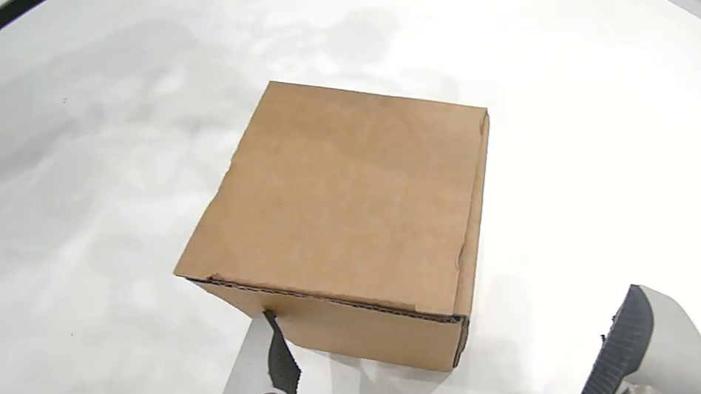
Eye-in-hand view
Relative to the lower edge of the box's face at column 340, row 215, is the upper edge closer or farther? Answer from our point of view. Farther.
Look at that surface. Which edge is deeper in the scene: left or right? Left.
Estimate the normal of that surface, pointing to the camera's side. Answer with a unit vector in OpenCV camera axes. x=-0.23, y=-0.54, z=-0.81
